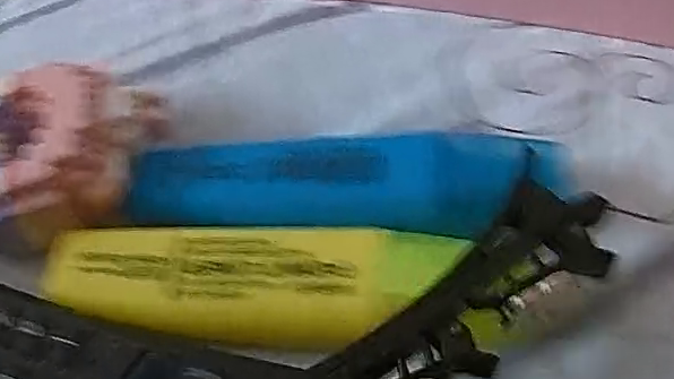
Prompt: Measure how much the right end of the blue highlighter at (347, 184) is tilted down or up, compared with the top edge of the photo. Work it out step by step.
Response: Ends: right (571, 177); left (123, 188)
Result: Up by 1 deg.

